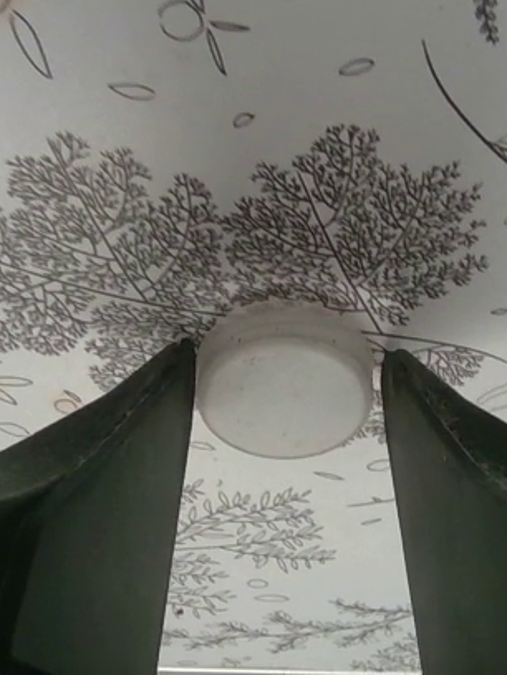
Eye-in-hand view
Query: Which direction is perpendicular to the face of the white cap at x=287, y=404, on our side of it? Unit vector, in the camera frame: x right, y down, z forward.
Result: [-0.05, 0.65, -0.76]
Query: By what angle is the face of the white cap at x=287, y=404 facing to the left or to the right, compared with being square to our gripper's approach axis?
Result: 0 degrees
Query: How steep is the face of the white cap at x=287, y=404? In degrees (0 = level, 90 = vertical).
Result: 3 degrees
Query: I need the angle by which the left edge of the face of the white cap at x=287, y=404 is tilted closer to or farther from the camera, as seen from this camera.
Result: farther by 1 degree
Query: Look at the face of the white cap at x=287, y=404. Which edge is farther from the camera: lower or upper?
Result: lower
